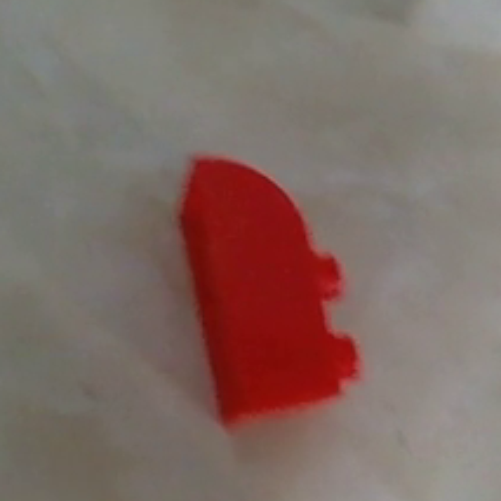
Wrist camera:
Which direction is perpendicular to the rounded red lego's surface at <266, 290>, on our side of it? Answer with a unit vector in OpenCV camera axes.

x=0.06, y=-0.25, z=-0.97

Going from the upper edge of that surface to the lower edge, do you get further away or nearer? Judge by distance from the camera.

Nearer.

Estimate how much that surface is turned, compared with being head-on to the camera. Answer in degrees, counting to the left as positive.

-4

